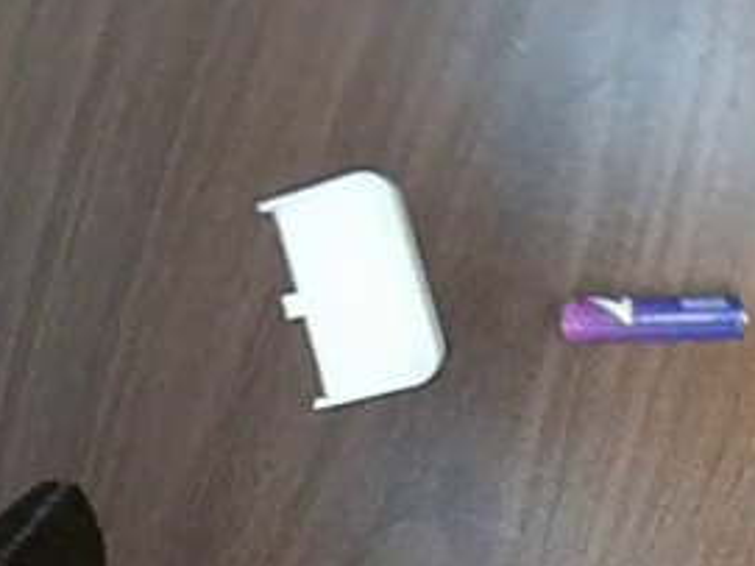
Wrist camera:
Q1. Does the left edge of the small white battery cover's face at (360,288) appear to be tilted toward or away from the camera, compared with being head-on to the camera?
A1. away

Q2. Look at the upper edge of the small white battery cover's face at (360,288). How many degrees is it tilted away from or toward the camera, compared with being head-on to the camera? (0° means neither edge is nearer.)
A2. 11° toward

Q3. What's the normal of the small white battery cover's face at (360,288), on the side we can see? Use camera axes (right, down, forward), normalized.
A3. [-0.50, 0.15, -0.85]

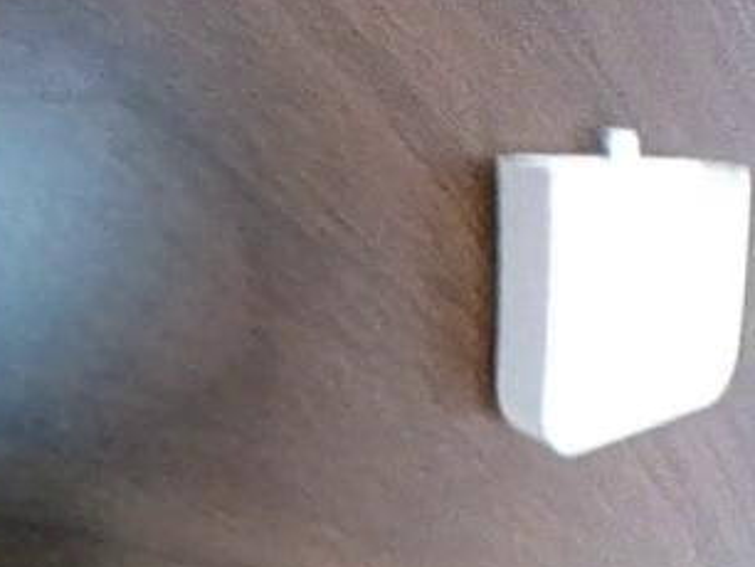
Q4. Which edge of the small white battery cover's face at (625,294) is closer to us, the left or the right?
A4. left

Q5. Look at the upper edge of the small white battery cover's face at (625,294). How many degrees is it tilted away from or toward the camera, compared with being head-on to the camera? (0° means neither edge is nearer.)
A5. 3° toward

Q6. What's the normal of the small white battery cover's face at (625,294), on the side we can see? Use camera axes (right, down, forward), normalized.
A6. [0.66, -0.01, -0.75]

